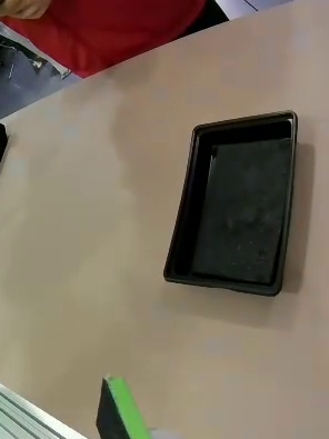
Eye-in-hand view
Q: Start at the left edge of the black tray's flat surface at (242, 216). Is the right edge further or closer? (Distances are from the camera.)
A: closer
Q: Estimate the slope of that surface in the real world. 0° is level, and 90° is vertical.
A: 2°
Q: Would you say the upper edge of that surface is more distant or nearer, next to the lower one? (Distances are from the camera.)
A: more distant
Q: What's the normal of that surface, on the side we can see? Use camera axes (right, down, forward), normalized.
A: [-0.58, -0.41, -0.70]
